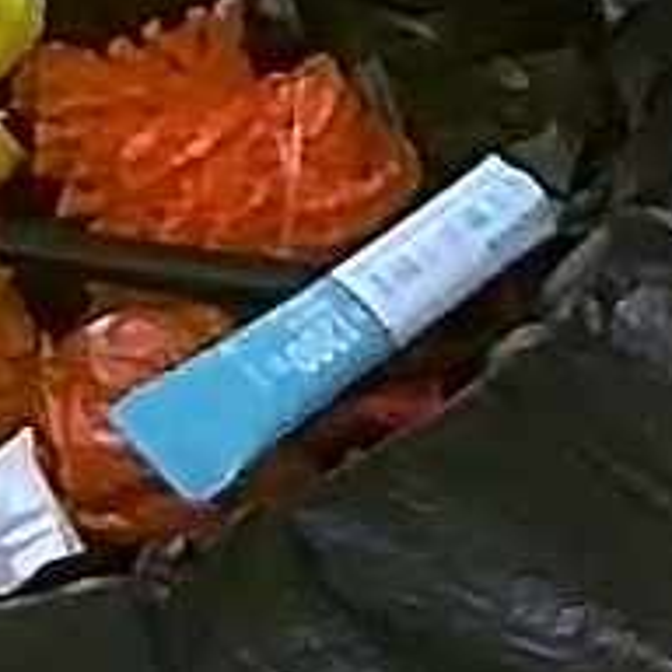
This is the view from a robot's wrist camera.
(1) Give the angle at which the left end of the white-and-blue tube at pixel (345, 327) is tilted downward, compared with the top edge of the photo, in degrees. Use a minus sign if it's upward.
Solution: 36
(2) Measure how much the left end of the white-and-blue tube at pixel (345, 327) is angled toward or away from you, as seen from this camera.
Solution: Toward me by 25°
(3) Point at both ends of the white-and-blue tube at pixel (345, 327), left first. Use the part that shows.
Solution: (143, 471) and (543, 177)
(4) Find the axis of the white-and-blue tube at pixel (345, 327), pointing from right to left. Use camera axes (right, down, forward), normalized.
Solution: (-0.72, 0.55, -0.42)
